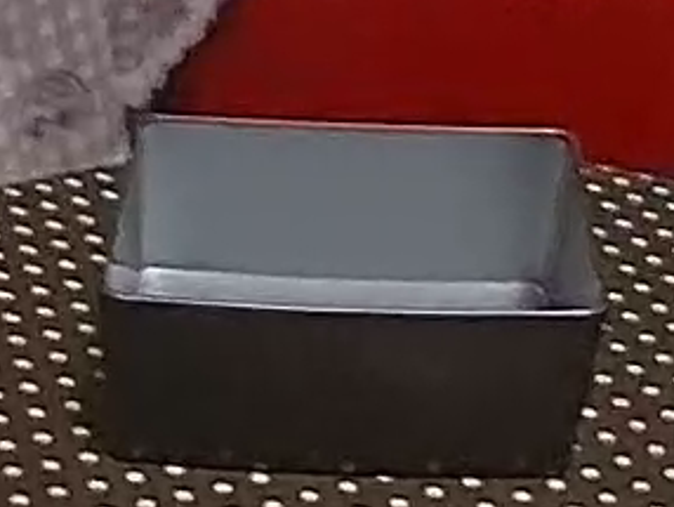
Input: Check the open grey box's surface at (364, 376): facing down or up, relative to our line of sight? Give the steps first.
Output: Normal (right, down, forward): x=-0.01, y=0.63, z=-0.78
Result: down
